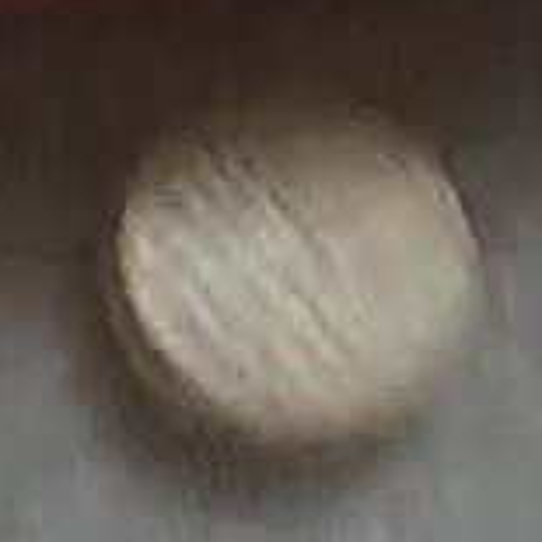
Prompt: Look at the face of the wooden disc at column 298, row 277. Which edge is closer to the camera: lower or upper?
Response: the lower edge

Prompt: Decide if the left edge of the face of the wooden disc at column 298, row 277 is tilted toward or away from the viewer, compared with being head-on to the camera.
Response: toward the viewer

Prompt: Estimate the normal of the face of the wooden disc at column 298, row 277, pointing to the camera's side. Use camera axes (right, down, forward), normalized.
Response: x=0.20, y=-0.31, z=-0.93

